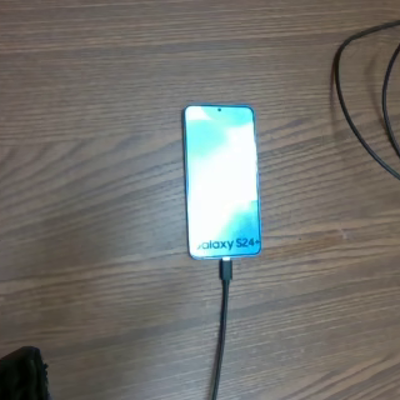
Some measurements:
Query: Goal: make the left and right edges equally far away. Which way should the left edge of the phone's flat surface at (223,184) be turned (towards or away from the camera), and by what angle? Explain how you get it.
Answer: Normal (right, down, forward): (0.14, -0.10, -0.98)
Result: Turn it away from the camera by 12 deg
